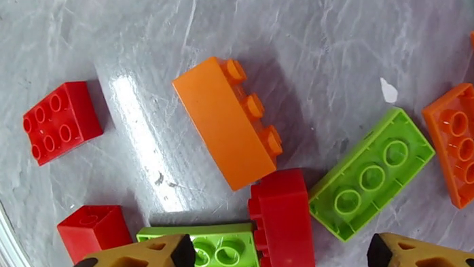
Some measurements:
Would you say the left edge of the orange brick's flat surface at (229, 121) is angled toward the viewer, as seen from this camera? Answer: No.
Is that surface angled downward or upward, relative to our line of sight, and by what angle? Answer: Downward by 9 degrees.
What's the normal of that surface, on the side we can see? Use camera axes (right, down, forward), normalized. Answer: [-0.11, 0.20, -0.97]
